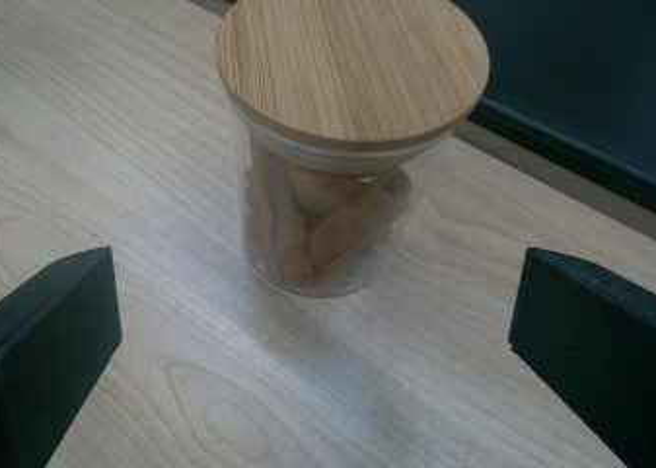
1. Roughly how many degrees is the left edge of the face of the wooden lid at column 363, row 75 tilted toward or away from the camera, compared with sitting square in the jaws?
0°.
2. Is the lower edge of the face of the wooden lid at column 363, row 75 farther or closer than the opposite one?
Closer.
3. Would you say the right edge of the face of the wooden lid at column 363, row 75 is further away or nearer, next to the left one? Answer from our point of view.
Further away.
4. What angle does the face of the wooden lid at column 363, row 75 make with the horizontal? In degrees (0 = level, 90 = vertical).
3°.
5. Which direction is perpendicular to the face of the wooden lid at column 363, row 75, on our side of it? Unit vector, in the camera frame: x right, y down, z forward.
x=0.11, y=-0.52, z=-0.85
